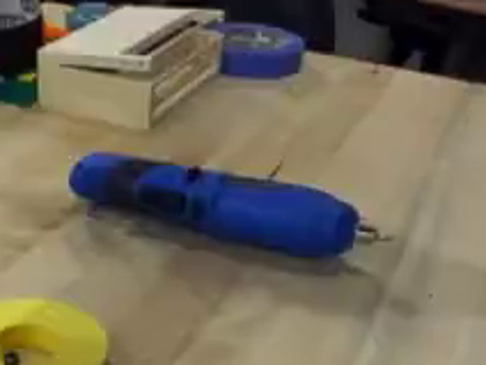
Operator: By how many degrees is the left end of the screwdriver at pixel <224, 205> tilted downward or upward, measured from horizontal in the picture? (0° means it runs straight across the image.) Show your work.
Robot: Ends: left <70, 172>; right <381, 239>
Result: 12 deg upward.
